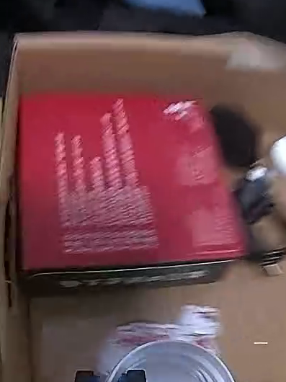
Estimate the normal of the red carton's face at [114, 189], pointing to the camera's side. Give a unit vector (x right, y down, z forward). x=0.19, y=-0.53, z=-0.83
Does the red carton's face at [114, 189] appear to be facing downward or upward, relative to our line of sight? Upward
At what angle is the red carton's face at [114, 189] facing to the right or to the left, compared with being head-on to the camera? 9 degrees to the right
